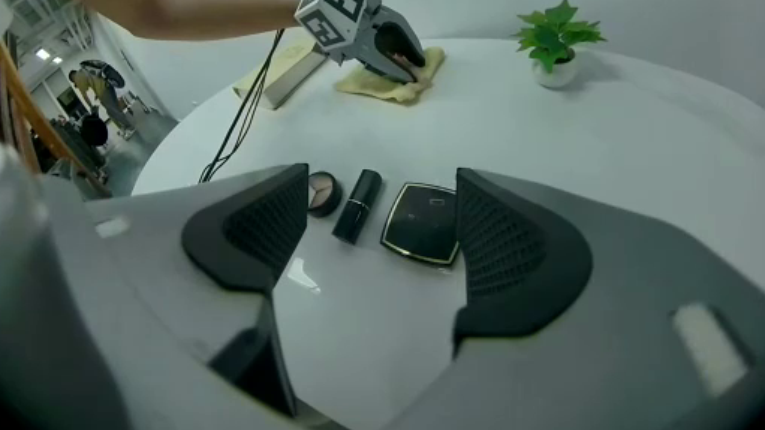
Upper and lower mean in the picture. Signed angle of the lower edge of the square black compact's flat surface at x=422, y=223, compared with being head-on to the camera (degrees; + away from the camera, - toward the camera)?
-19
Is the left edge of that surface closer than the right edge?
No
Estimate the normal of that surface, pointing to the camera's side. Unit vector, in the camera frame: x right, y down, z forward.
x=-0.28, y=-0.36, z=-0.89
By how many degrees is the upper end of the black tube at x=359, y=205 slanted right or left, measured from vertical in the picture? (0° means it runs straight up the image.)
Right by 26°
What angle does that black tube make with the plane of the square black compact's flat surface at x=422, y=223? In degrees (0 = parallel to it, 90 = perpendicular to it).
1°
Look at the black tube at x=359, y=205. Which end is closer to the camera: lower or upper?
The lower end
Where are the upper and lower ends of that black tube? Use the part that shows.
x=375, y=171 and x=341, y=240
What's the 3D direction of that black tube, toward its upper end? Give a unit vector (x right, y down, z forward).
x=0.37, y=-0.89, z=0.26
